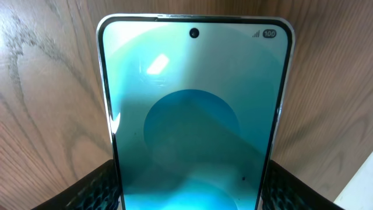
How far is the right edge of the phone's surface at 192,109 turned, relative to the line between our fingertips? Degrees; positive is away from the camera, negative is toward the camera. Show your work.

Normal (right, down, forward): [-0.05, 0.36, -0.93]
Line between the fingertips: [1.00, 0.01, -0.01]
Result: -2

